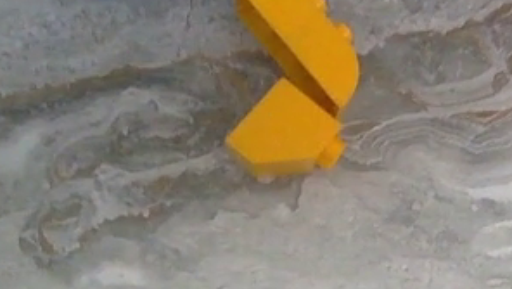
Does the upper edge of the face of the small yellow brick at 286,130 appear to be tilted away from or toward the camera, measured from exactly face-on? away from the camera
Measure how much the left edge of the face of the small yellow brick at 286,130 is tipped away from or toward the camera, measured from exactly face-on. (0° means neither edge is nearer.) 2° toward the camera
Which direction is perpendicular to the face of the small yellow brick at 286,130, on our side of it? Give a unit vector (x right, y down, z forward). [0.00, -0.16, -0.99]
